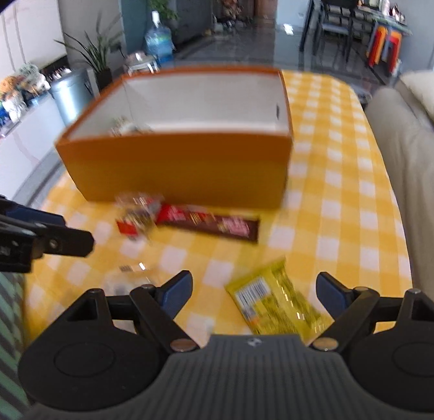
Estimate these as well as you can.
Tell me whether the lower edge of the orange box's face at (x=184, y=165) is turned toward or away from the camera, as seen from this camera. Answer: Away from the camera
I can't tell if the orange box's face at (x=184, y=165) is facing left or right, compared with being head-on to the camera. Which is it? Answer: Left
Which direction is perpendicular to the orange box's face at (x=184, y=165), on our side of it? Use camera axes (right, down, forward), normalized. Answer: (-0.13, 0.76, -0.63)
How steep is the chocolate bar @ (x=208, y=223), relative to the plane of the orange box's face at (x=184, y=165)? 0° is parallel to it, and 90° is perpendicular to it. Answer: 9 degrees
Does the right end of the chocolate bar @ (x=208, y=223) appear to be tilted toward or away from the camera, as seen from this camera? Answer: Toward the camera
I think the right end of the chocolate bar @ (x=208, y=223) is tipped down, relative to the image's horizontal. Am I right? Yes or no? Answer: Yes
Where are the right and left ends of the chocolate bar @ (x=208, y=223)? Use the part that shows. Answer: (x=259, y=232) and (x=157, y=213)
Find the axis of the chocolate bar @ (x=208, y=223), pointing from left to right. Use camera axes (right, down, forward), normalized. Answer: (0.96, 0.16, -0.24)
